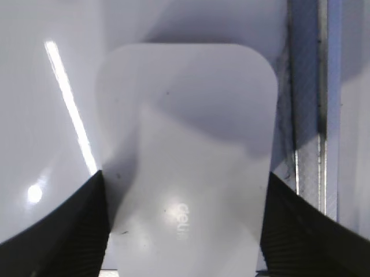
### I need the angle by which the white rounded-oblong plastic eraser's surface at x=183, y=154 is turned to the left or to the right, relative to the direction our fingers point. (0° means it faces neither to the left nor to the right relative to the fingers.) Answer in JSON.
{"direction": "left", "degrees": 4}

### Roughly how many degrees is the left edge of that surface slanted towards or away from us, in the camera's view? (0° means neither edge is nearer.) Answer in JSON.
{"direction": "away", "degrees": 3}

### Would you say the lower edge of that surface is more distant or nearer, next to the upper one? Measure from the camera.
more distant

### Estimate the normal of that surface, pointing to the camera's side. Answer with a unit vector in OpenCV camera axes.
(-0.04, 0.35, -0.93)

